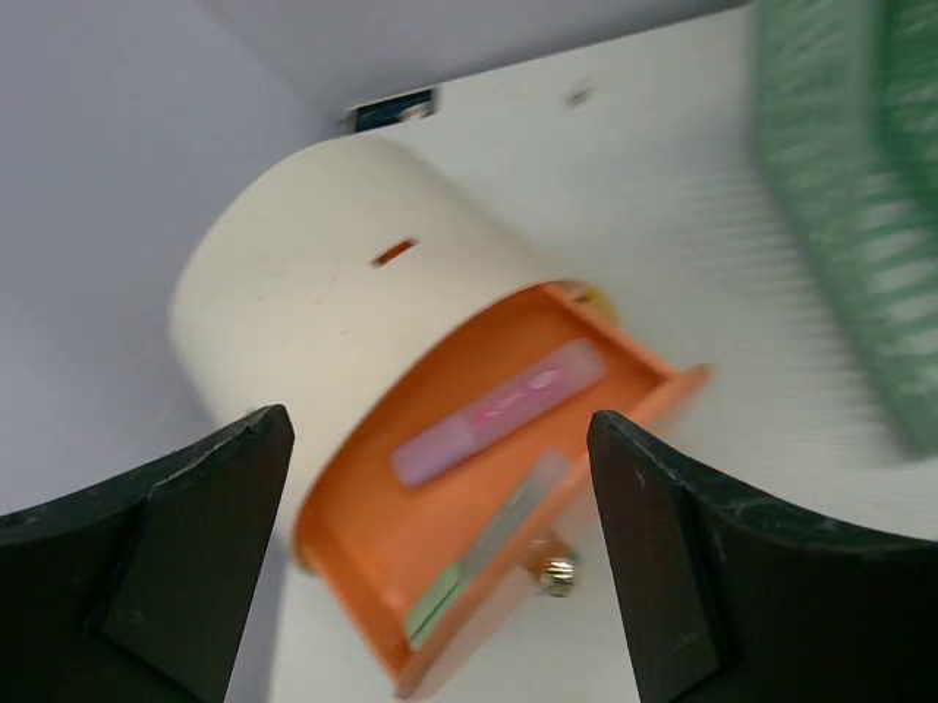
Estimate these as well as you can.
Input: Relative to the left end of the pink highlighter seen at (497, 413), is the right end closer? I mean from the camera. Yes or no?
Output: Yes.
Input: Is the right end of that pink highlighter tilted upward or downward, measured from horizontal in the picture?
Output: Up.
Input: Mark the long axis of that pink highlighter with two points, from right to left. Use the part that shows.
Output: (597, 353) and (396, 473)
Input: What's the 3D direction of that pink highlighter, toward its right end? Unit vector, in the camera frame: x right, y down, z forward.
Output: x=0.84, y=-0.53, z=-0.13
